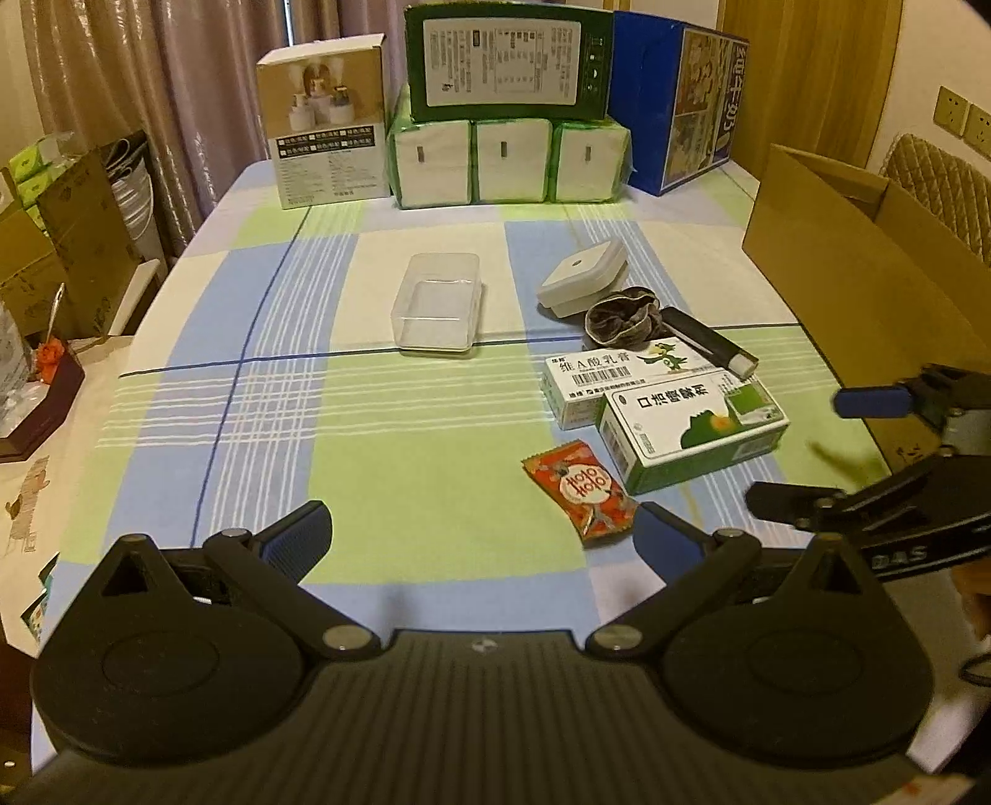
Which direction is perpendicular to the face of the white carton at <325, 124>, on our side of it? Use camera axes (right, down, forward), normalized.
(0.13, 0.76, -0.64)
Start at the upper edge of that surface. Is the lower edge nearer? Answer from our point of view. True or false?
False.
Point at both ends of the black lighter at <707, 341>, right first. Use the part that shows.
<753, 373> and <660, 311>
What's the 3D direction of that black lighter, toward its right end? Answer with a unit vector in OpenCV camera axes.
(0.57, 0.57, -0.59)
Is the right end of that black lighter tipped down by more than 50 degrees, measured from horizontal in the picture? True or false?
False.
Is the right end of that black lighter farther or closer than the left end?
Closer.
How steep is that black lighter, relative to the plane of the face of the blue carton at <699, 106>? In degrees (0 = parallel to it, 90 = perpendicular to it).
79 degrees.
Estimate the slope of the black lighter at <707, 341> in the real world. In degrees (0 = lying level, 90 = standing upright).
7 degrees.
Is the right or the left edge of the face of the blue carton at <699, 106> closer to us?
Left.
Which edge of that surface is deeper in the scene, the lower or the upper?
Lower.
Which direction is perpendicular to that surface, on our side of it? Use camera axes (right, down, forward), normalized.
(0.71, 0.54, -0.46)
